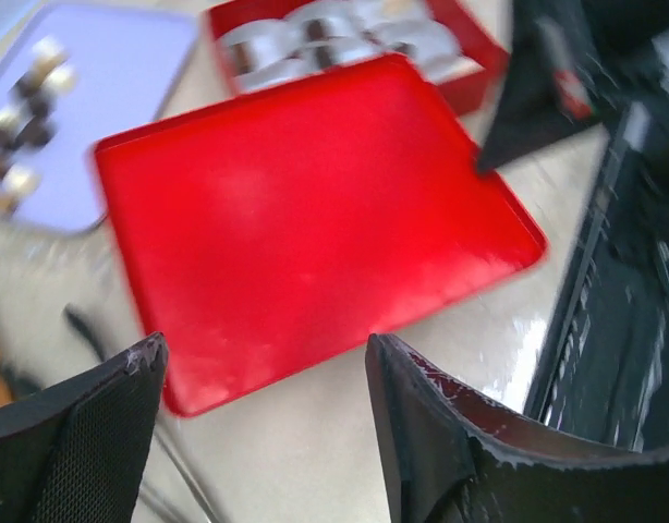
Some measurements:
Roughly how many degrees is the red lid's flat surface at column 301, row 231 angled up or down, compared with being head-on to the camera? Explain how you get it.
Normal (right, down, forward): (0.08, -0.41, -0.91)
Result: Up by 28 deg
